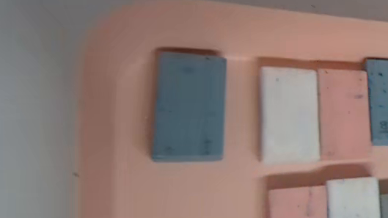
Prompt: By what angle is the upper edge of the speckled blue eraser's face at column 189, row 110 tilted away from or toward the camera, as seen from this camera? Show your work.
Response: Normal (right, down, forward): [0.02, -0.26, -0.96]
Result: away by 15 degrees

